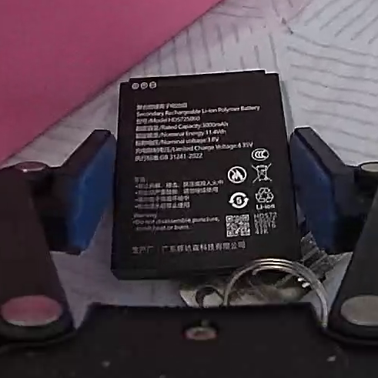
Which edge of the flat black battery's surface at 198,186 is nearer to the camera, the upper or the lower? lower
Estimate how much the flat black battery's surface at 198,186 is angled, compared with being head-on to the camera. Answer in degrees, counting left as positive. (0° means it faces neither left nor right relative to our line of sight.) 6
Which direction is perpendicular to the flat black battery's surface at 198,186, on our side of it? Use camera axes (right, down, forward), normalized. (-0.11, -0.39, -0.92)
